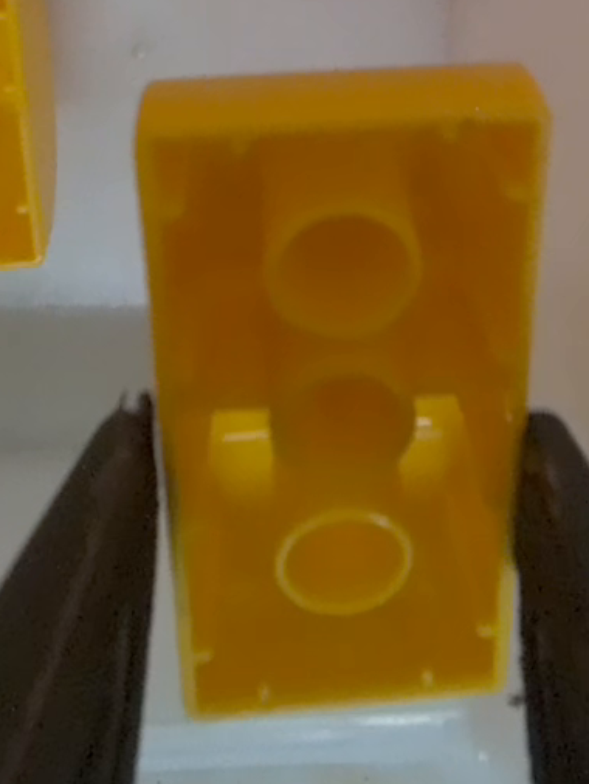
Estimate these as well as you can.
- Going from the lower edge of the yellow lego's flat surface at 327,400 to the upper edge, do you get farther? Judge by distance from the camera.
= No
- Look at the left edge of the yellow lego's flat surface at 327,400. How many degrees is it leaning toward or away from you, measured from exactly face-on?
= 5 degrees toward
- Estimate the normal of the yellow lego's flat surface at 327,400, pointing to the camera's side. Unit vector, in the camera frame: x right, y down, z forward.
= (0.04, 0.65, -0.76)
